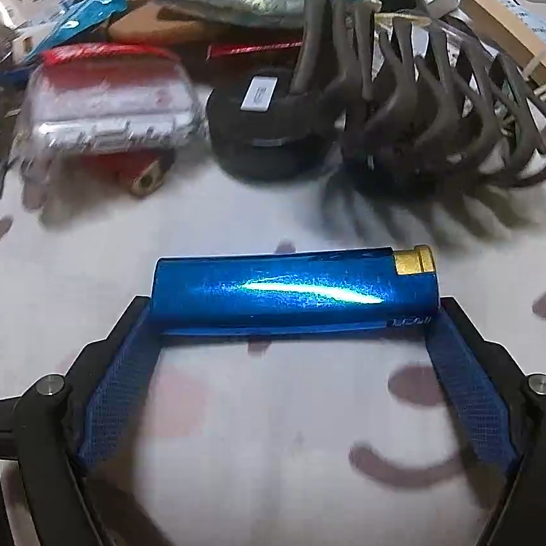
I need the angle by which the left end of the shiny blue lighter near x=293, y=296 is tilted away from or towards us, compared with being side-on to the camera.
away by 2°
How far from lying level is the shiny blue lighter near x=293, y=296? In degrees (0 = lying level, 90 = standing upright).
1°
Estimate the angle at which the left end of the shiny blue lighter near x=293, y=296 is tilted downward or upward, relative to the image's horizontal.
down by 3°
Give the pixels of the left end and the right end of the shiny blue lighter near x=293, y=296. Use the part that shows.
x=149, y=298 and x=437, y=285
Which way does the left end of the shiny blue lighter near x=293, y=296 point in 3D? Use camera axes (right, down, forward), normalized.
(-1.00, 0.04, 0.08)
